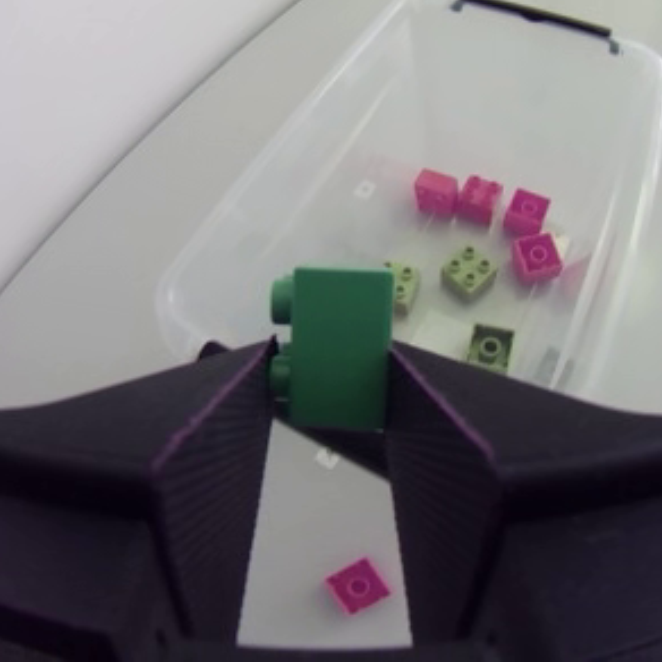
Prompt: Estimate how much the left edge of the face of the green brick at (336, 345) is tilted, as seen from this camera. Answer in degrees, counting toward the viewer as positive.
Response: 0

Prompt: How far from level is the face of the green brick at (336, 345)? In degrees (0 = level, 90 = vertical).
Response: 29°

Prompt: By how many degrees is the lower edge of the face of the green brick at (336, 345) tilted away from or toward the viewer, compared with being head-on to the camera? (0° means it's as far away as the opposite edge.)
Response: away by 6°

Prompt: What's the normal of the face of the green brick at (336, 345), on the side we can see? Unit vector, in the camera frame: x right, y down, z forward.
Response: [-0.01, 0.08, -1.00]

